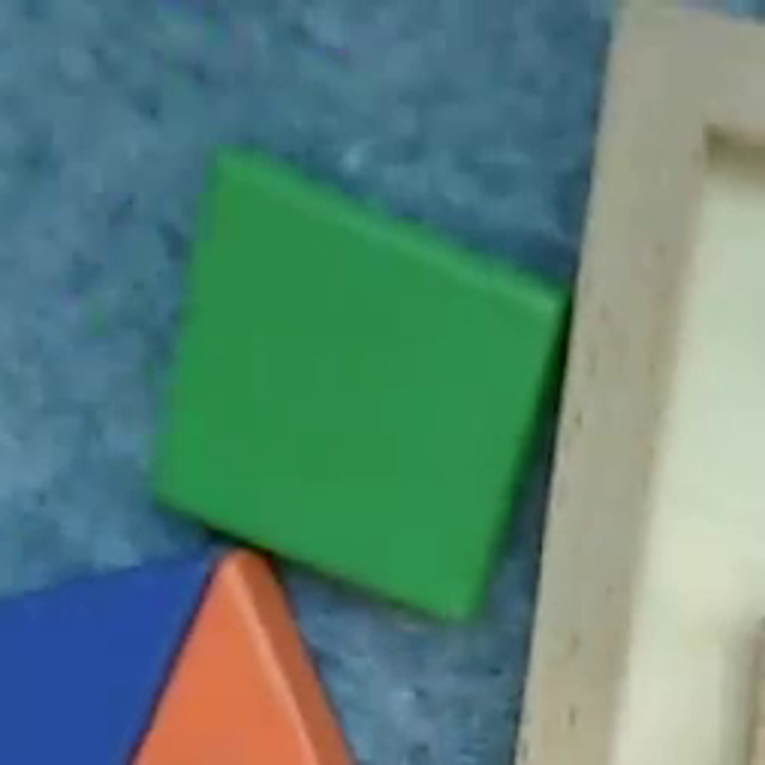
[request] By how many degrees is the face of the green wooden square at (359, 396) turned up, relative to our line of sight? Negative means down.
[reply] -8
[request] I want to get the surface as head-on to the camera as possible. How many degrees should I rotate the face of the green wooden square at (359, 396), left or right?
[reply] turn it 21 degrees right
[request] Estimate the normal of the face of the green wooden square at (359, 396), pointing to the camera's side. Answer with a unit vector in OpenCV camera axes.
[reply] x=-0.35, y=0.12, z=-0.93
